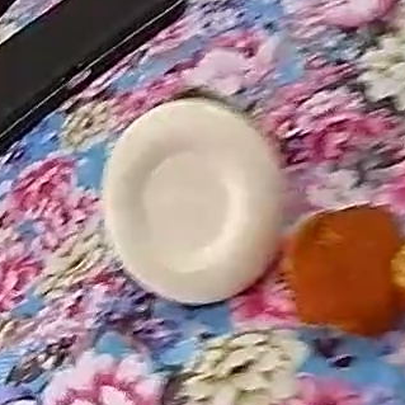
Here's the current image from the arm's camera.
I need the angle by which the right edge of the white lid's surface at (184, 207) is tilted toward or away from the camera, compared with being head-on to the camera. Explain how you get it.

Normal (right, down, forward): (-0.25, 0.02, -0.97)
Result: toward the camera by 16 deg

